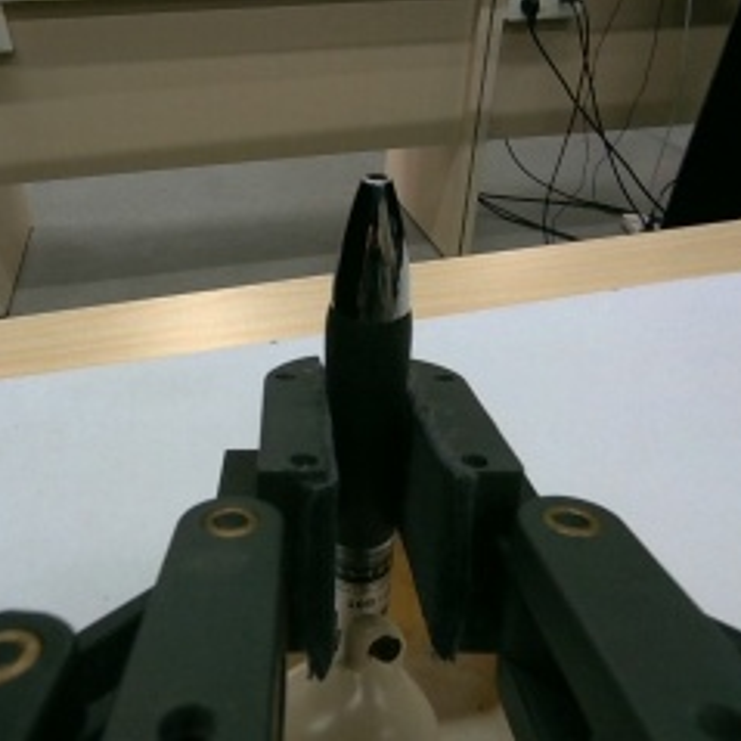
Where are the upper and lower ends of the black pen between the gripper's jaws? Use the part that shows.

(375,175) and (364,626)

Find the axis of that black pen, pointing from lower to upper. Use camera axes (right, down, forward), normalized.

x=0.02, y=-0.95, z=-0.32

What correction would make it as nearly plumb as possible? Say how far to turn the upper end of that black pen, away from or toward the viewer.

Turn it 17 degrees toward the viewer.

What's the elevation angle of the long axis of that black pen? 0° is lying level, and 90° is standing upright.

73 degrees.

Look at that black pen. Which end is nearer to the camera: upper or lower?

Upper.

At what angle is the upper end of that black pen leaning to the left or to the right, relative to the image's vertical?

1 degree right.

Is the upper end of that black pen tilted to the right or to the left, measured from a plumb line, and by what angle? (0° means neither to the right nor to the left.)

2 degrees left.

